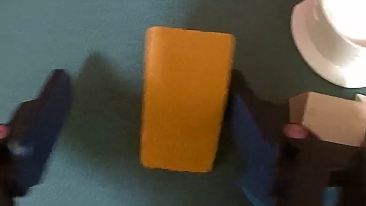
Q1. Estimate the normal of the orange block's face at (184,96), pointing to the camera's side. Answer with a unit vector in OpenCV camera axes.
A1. (-0.04, 0.32, -0.95)

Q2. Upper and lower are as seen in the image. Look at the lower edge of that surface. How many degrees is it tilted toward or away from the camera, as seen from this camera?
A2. away by 17°

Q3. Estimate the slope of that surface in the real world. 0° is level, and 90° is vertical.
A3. 38°

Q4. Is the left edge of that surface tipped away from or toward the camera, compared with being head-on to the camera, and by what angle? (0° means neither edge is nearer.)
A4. away by 2°

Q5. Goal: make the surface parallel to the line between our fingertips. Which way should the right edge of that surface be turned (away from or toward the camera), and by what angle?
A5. turn it away from the camera by 10°

